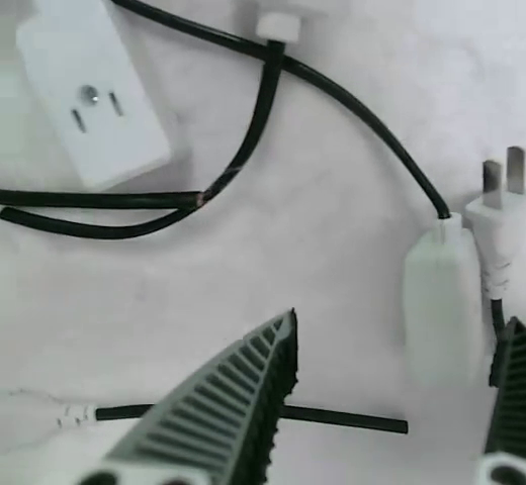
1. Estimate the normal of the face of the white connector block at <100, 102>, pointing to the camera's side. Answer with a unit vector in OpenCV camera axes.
[-0.10, 0.38, -0.92]
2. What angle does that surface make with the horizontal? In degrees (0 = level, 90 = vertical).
4°
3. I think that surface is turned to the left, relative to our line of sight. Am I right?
yes
